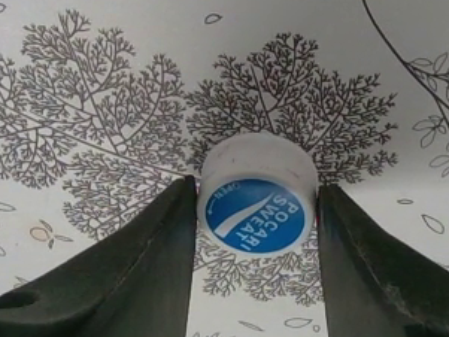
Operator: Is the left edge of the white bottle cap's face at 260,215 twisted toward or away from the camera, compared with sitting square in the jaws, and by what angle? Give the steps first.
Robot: Normal (right, down, forward): (-0.09, 0.59, -0.80)
Line between the fingertips: (1.00, 0.01, -0.07)
Result: Away from the camera by 2°.
